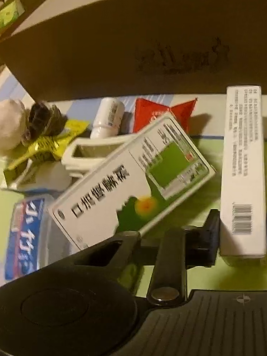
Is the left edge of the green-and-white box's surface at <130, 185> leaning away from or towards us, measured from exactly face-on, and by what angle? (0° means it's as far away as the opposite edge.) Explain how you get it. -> Normal (right, down, forward): (-0.09, 0.00, -1.00)
Result: Away from us by 6°
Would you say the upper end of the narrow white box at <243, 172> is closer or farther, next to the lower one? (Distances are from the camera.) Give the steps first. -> Ends: upper <242, 85>; lower <243, 258>
Axis, lower to upper (right, down, forward): (0.20, -0.88, 0.43)
Result: Farther
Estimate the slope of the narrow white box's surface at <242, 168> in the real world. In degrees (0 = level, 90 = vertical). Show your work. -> Normal (right, down, forward): (-0.41, -0.47, -0.78)
Up: (-0.46, -0.45, -0.77)
Result: 3°
